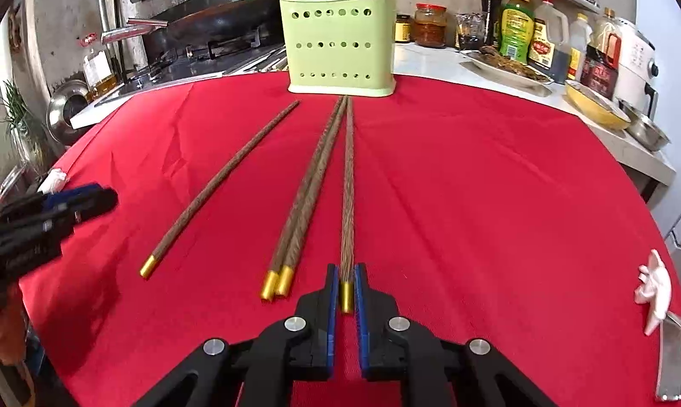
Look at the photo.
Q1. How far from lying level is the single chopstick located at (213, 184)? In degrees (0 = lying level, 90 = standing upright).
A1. 1°

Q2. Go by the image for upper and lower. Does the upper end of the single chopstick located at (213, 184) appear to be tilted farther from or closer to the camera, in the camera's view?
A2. farther from the camera

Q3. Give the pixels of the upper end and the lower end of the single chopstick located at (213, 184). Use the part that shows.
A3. (298, 101) and (142, 277)

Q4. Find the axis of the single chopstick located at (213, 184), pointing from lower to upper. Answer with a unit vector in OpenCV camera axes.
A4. (0.31, -0.68, 0.67)

